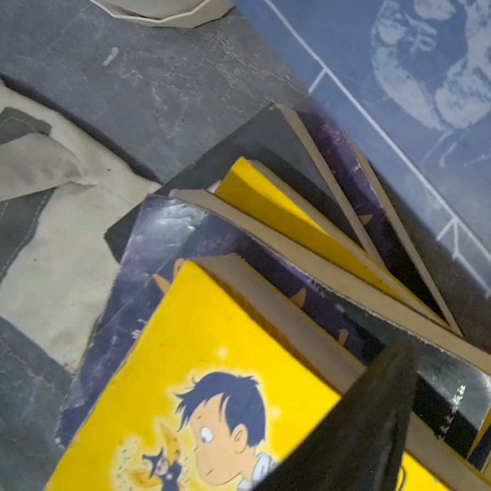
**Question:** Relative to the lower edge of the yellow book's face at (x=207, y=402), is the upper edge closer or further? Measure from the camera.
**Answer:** closer

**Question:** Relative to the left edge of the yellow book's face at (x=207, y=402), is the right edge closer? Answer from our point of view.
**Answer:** yes

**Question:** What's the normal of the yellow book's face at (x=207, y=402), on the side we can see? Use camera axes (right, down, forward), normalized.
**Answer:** [-0.68, 0.20, -0.71]

